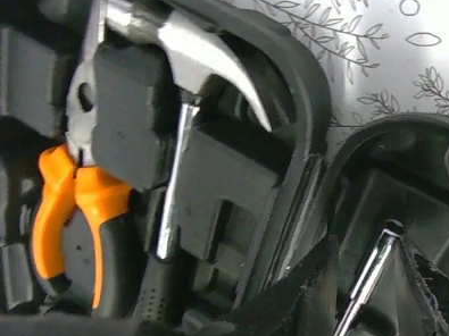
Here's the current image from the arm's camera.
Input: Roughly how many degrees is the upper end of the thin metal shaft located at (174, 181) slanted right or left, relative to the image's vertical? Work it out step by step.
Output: Ends: upper (187, 102); lower (162, 260)
Result: right by 9 deg
